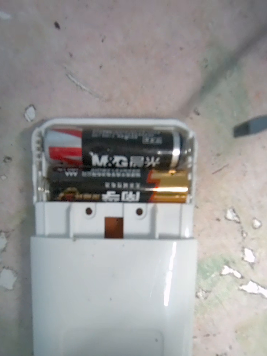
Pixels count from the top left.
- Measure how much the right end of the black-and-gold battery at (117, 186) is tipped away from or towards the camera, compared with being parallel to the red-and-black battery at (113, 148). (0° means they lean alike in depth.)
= 0°
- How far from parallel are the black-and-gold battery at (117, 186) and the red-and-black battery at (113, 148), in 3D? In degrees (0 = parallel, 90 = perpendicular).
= 1°
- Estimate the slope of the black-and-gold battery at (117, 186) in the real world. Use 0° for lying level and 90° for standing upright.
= 1°
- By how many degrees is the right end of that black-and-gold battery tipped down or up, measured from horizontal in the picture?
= down by 1°
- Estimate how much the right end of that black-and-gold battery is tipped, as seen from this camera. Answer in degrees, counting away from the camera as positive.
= 4
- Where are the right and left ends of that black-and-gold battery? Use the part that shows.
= (190, 188) and (45, 184)
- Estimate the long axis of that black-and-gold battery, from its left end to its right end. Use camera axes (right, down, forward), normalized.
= [0.99, 0.03, 0.12]
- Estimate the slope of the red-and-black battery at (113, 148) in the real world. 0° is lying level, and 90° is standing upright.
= 1°
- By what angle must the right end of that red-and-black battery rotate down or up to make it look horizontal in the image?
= turn it up by 3°
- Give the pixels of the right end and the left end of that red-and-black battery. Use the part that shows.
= (182, 152) and (43, 145)
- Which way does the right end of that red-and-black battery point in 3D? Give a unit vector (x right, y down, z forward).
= [0.99, 0.05, 0.11]
